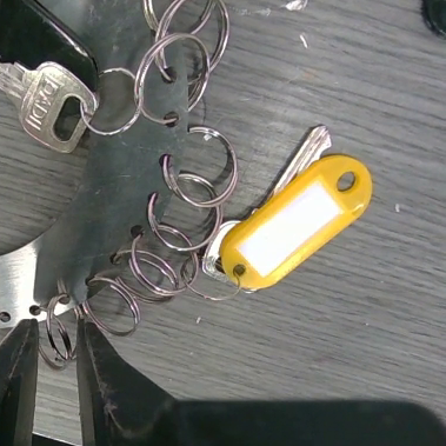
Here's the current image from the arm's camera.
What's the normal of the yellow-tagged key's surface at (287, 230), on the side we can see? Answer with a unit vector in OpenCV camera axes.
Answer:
(0.23, 0.17, -0.96)
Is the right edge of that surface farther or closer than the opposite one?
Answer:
farther
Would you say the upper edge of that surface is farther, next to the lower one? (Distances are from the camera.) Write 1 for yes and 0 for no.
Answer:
0
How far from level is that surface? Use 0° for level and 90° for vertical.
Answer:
8°
